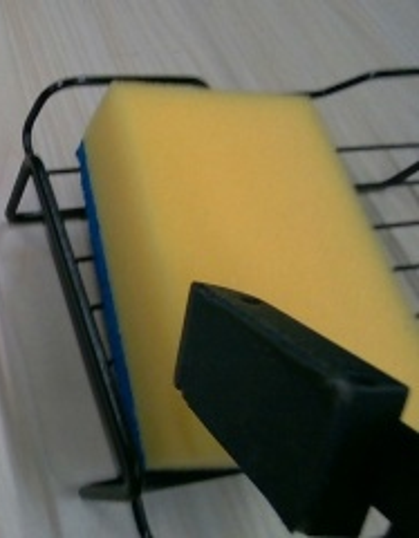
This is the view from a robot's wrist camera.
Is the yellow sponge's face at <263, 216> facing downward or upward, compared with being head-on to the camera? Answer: up
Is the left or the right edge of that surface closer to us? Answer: left
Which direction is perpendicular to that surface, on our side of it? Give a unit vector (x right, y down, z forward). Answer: (0.51, -0.41, -0.76)
